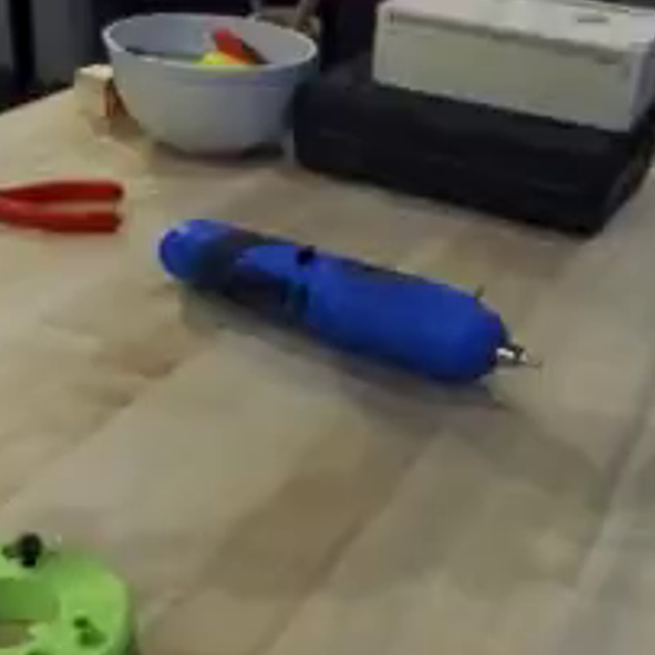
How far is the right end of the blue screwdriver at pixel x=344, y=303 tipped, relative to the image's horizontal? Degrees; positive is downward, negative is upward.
18
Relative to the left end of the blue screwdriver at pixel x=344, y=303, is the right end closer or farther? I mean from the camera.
Closer
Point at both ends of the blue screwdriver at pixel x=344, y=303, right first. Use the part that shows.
x=523, y=362 and x=161, y=242
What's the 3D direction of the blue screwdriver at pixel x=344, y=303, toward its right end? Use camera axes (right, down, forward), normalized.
(0.82, 0.27, -0.51)
